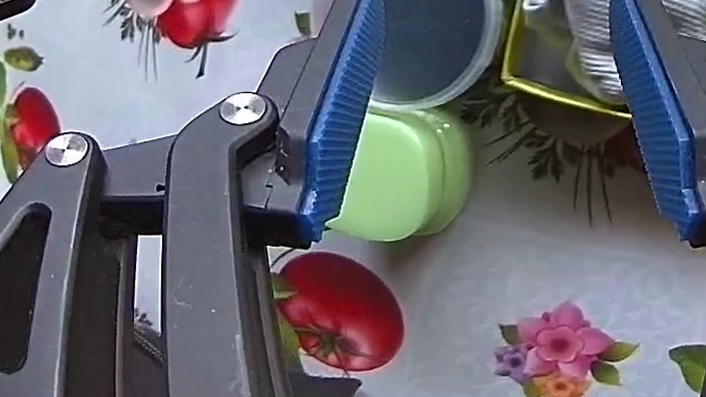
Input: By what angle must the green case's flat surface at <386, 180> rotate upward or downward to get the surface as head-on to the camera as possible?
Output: turn it up by 11°
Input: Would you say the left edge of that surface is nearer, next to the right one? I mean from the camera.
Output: no
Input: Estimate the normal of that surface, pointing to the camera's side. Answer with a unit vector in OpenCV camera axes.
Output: x=-0.40, y=0.20, z=-0.90
